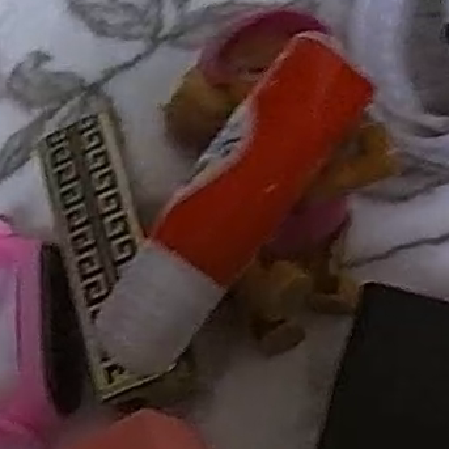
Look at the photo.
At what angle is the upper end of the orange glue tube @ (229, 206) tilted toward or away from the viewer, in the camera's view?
2 deg away

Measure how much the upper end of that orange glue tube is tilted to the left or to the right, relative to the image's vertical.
36 deg right

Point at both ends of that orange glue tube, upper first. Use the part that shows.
(344, 52) and (120, 365)

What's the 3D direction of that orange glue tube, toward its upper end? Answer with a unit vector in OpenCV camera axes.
[0.58, -0.82, 0.01]

